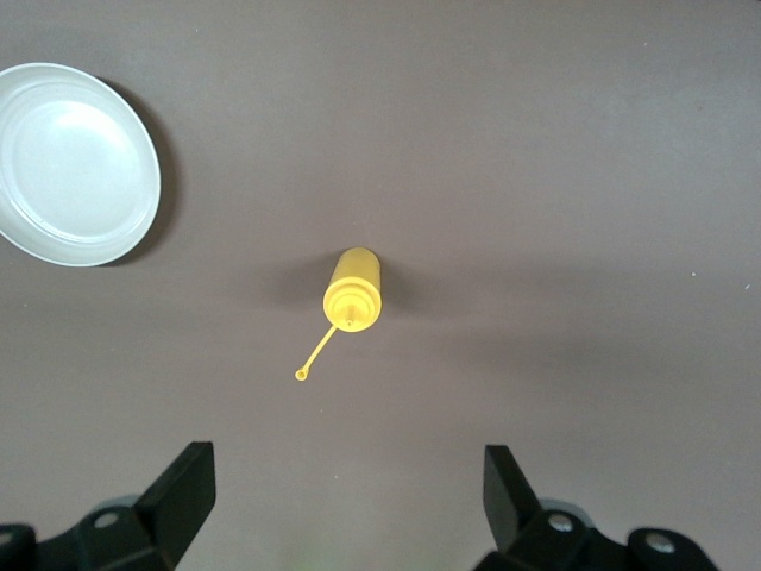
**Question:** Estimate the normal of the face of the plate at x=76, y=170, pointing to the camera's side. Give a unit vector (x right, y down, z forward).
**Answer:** x=-0.03, y=0.27, z=-0.96

